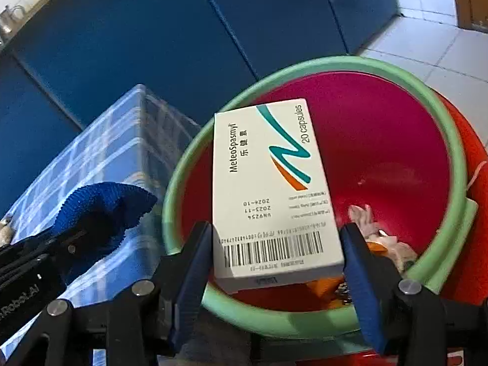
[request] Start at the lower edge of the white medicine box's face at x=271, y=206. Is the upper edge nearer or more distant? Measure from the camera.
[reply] more distant
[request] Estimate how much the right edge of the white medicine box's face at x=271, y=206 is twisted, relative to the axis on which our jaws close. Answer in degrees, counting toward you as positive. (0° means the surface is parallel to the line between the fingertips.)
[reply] 7
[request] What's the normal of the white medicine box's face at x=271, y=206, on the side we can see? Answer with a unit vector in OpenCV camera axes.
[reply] x=-0.20, y=-0.52, z=-0.83
